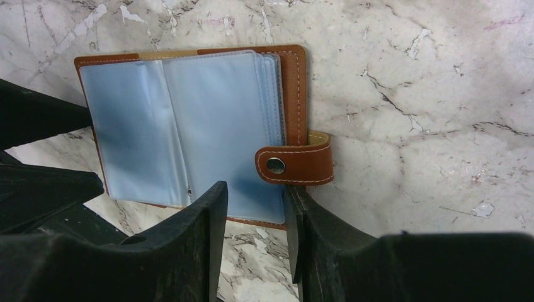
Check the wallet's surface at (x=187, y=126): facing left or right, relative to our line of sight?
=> Left.
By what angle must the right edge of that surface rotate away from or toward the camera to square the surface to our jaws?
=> Turn it 22 degrees away from the camera.
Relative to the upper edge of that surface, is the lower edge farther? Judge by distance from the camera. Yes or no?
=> Yes.
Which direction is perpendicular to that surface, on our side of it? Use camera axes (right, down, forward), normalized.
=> (-0.37, 0.33, -0.87)
